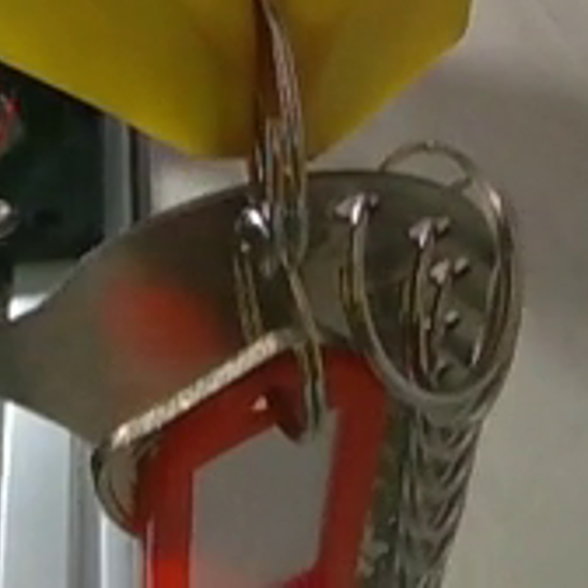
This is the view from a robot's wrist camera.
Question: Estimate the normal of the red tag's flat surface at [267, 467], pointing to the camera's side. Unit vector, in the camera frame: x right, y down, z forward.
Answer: (0.19, 0.68, -0.71)

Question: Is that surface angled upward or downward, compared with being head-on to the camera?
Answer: downward

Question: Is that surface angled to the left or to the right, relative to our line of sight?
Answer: to the right

